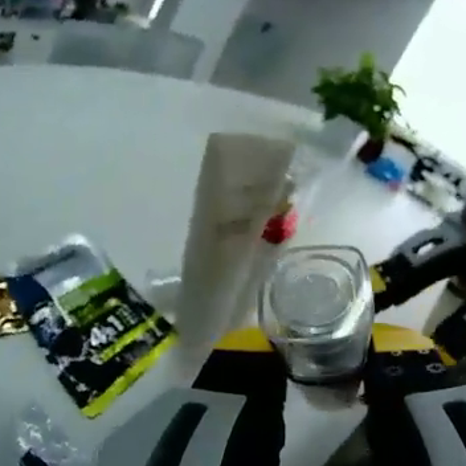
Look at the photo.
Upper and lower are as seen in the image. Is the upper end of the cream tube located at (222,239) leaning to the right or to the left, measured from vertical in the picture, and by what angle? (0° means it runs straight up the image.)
15° to the right
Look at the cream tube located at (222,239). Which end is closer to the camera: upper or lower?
The upper end
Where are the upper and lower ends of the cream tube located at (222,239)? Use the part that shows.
(256,130) and (198,350)
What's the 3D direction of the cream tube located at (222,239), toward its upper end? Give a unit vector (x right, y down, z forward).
[0.24, -0.80, -0.55]
